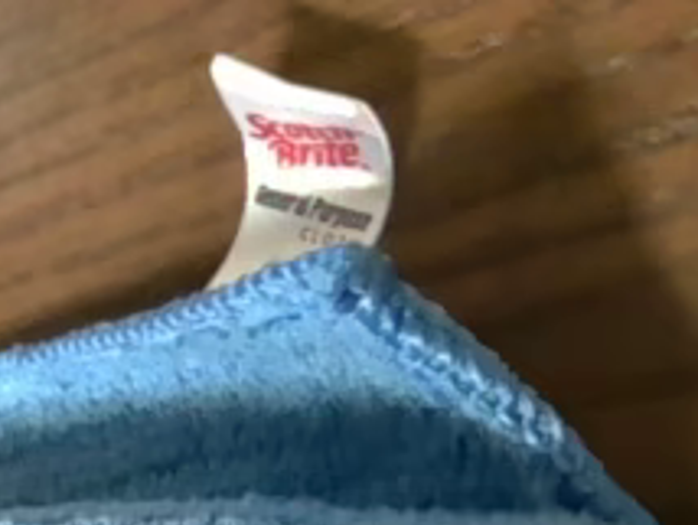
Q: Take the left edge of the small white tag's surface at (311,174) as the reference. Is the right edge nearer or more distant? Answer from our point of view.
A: Nearer.
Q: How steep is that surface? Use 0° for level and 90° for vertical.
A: 15 degrees.
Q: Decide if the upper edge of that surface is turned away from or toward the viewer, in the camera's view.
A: Toward.
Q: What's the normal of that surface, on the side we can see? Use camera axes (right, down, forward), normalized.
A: (-0.51, 0.20, -0.83)
